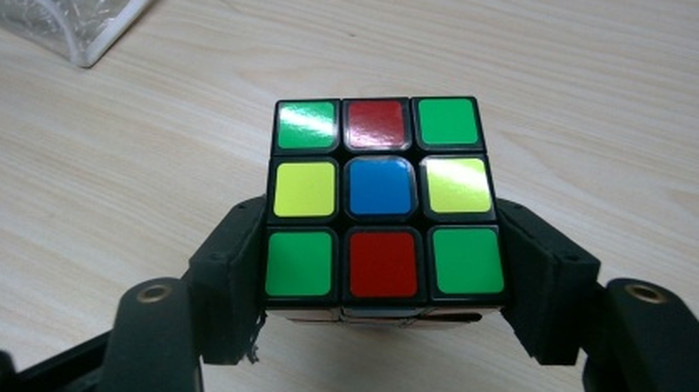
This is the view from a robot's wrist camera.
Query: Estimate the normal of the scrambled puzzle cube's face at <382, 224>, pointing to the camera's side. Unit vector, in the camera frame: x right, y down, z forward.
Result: (-0.01, -0.39, -0.92)
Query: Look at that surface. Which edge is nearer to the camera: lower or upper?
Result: Lower
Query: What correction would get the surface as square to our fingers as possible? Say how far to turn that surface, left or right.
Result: Turn it right by 2°
